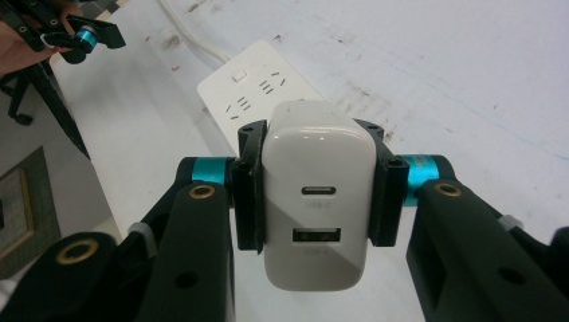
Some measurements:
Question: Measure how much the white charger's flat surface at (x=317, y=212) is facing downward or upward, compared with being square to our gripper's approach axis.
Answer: Downward by 1°.

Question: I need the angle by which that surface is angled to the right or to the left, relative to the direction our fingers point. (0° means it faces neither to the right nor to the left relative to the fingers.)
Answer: To the left by 2°.

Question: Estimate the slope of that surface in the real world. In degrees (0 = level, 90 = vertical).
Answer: 47°.

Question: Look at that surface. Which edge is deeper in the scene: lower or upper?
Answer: The lower edge.

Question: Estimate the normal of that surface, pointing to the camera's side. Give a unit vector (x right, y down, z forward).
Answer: [-0.04, 0.32, -0.95]

